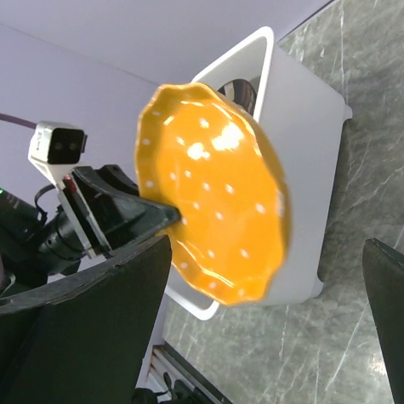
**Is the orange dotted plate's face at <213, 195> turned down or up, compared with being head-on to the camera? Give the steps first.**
Normal (right, down, forward): x=-0.77, y=0.27, z=-0.58
Result: Down

